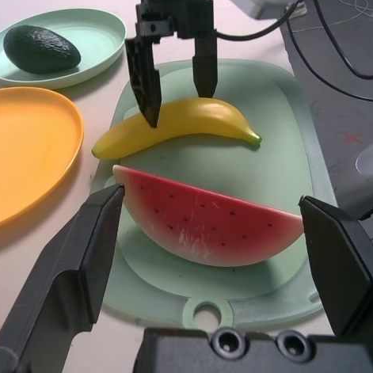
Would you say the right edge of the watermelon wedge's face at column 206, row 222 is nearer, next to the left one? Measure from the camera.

yes

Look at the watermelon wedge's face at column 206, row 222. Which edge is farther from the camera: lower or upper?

lower

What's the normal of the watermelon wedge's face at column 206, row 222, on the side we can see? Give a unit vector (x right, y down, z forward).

[-0.31, 0.49, -0.82]

